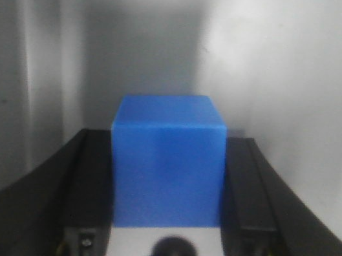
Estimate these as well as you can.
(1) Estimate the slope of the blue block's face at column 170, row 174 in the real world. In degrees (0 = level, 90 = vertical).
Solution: 2°.
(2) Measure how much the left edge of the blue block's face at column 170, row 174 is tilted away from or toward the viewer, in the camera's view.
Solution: Toward the viewer by 4°.
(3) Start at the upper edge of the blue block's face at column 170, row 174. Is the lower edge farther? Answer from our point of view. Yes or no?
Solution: Yes.
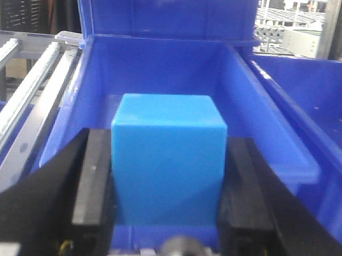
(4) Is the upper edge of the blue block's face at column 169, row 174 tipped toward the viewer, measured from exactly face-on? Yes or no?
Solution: Yes.
